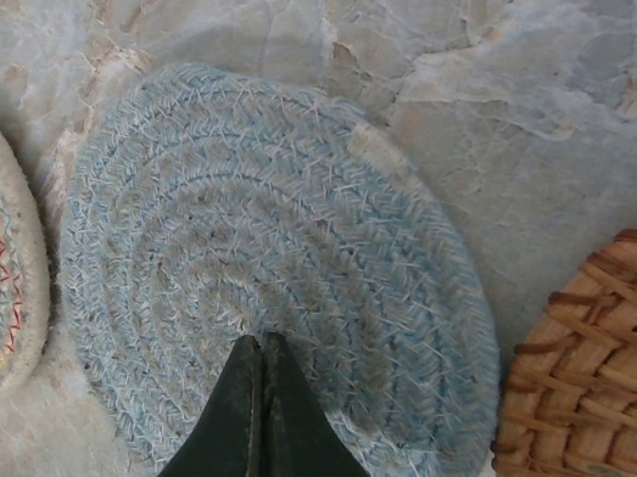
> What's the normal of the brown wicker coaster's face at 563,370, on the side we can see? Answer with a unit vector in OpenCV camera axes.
(-0.37, 0.24, -0.90)
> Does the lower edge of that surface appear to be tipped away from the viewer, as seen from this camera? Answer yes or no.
Yes
